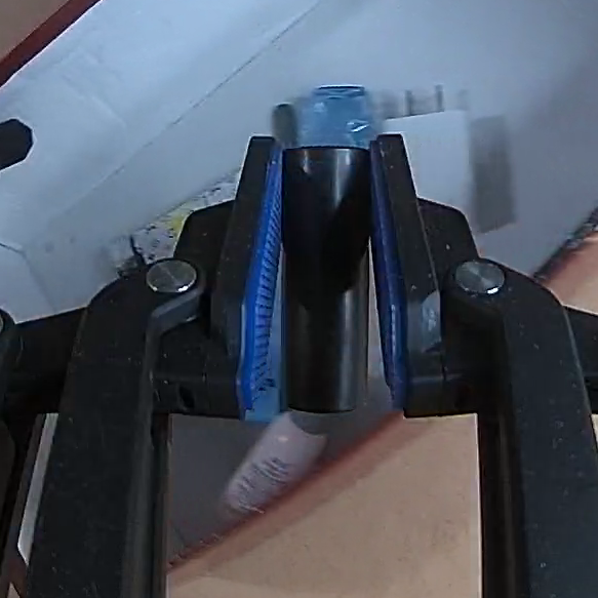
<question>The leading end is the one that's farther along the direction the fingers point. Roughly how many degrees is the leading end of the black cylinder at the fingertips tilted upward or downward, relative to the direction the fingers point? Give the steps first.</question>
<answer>Ends: upper x=326, y=147; lower x=322, y=412
Axis, lower to upper (right, down, forward): x=0.01, y=-0.98, z=-0.21
Fingers: x=0.03, y=-0.68, z=0.73
Result: 59° up</answer>
